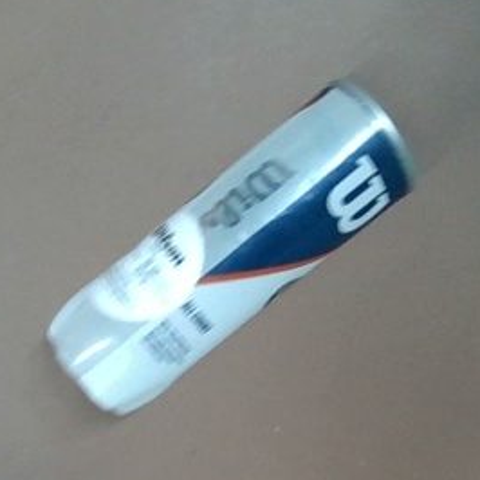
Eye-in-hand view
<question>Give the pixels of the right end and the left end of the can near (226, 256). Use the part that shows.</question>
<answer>(390, 118) and (75, 384)</answer>
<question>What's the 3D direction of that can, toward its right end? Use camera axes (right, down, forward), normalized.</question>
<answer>[0.77, -0.64, 0.09]</answer>
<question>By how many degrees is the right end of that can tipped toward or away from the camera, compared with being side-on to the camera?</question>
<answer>Away by 4°</answer>
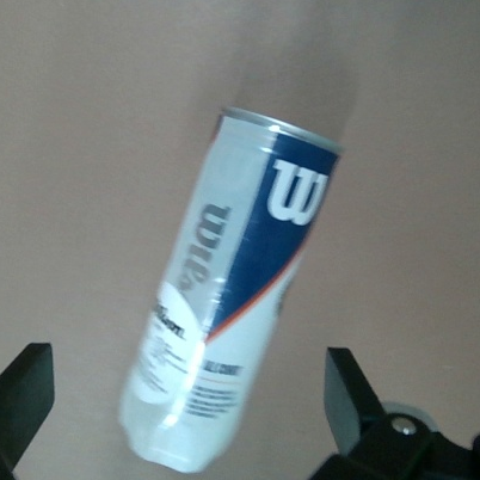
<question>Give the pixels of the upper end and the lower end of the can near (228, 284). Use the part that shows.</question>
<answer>(287, 123) and (161, 465)</answer>
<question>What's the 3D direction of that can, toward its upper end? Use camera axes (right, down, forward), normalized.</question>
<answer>[0.34, -0.93, -0.16]</answer>
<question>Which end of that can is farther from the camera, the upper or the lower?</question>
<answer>Lower</answer>
